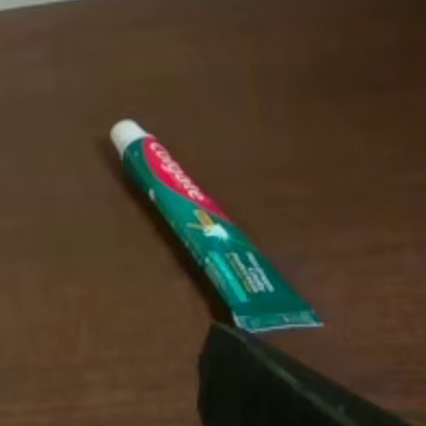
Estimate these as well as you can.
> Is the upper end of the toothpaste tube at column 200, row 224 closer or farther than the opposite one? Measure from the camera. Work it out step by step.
Ends: upper column 116, row 124; lower column 296, row 338
Axis, lower to upper (right, down, forward): [-0.49, -0.63, 0.60]
Result: farther
